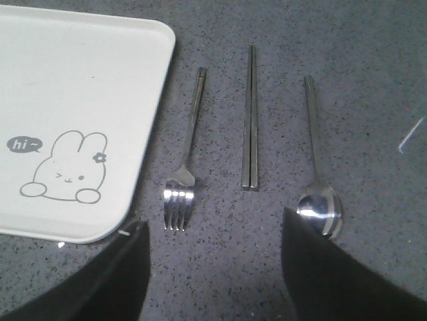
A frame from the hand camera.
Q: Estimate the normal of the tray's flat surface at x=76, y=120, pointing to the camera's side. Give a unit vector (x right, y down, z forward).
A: x=0.03, y=-0.53, z=-0.85
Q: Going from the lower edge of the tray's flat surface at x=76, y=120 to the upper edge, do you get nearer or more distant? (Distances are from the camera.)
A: More distant.
